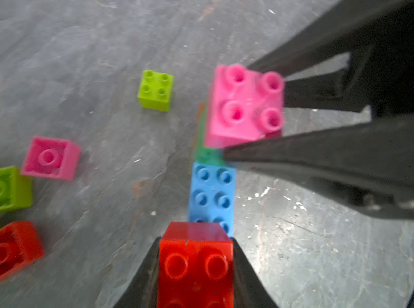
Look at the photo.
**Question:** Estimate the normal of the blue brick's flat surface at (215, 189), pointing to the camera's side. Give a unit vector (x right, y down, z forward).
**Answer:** (0.17, -0.20, -0.96)

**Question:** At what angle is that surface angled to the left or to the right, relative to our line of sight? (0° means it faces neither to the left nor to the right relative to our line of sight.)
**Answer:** To the right by 12 degrees

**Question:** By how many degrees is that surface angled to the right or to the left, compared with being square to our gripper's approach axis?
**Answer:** To the right by 8 degrees

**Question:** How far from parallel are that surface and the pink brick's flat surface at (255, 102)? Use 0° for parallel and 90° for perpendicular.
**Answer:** 2 degrees

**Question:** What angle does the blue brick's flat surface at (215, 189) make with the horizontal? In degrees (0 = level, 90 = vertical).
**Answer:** 4 degrees

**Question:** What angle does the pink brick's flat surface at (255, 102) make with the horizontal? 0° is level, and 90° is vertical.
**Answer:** 6 degrees

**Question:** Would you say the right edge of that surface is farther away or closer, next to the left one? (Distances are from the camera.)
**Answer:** Farther away

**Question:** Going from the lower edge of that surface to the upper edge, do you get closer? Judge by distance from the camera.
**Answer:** No

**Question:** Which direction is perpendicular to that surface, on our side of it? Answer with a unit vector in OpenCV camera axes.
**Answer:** (0.20, -0.18, -0.96)

